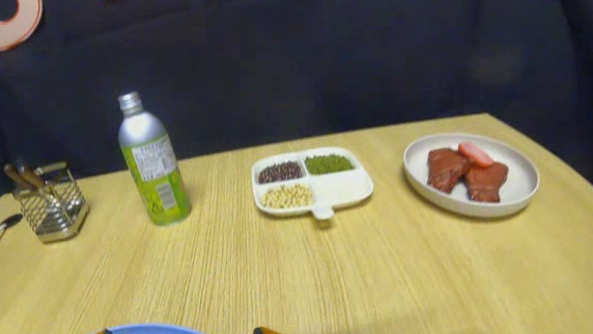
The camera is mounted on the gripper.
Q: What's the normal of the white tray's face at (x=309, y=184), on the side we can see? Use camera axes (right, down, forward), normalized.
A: x=-0.15, y=-0.87, z=-0.48
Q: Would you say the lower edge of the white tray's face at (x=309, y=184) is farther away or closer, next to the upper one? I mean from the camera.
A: closer
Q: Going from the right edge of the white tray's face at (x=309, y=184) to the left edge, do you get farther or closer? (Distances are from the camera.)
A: farther
